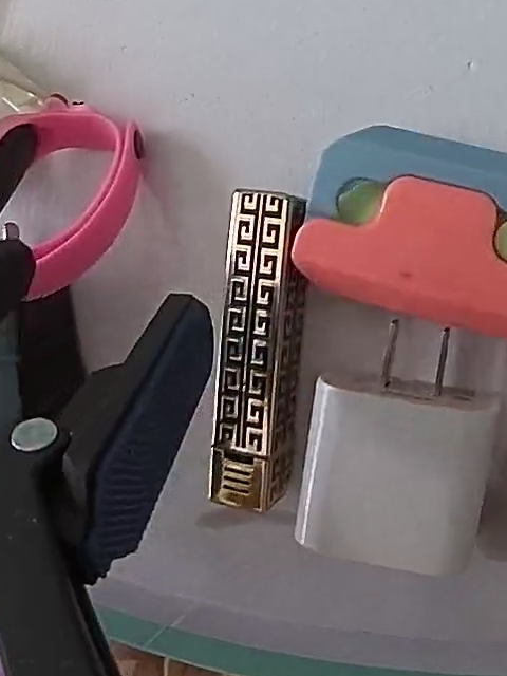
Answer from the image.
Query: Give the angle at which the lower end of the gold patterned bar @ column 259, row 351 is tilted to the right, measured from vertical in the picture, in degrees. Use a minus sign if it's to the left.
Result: -2
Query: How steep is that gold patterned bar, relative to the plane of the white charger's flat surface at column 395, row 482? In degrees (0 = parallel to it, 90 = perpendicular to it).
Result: 1°.
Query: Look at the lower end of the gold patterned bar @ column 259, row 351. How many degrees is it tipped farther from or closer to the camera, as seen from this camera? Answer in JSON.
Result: {"direction": "farther", "degrees": 11}
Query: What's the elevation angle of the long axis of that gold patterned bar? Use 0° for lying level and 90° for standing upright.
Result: 1°.
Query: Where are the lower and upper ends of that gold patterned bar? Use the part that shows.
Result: column 256, row 511 and column 269, row 191
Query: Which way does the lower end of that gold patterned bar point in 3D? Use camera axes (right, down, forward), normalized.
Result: (-0.06, 0.98, 0.17)
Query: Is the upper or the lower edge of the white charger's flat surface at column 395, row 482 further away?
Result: Lower.
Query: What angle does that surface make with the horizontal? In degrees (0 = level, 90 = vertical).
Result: 1°.
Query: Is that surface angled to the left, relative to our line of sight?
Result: Yep.
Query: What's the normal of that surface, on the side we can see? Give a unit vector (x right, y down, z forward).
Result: (-0.35, 0.12, -0.93)
